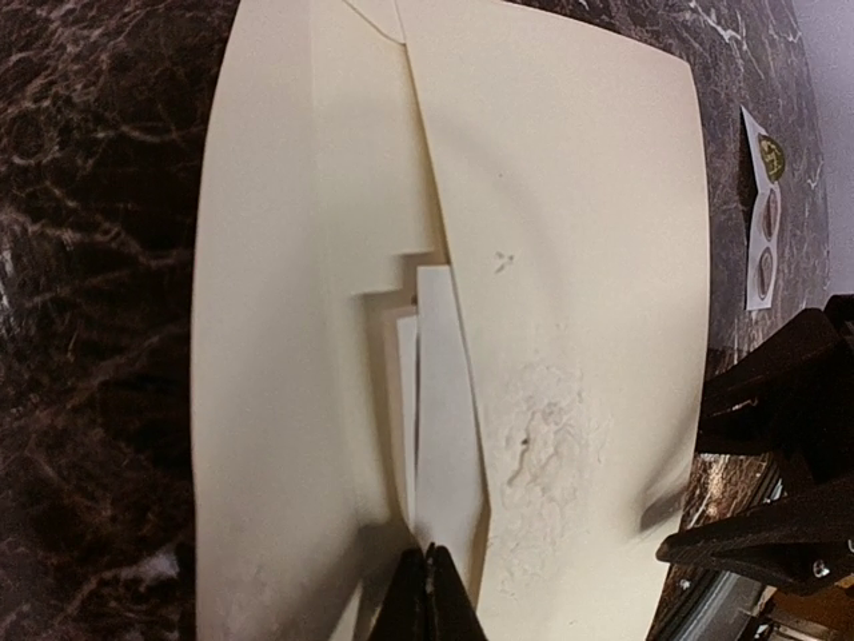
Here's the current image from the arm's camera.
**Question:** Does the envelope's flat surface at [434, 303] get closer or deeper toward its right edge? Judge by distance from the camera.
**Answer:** deeper

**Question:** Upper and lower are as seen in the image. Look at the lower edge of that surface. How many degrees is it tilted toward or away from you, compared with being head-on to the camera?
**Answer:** 4° away

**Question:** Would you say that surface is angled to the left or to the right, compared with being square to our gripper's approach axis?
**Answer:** right

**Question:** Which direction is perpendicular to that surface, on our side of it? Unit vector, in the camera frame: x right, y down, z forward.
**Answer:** (0.53, 0.09, -0.84)

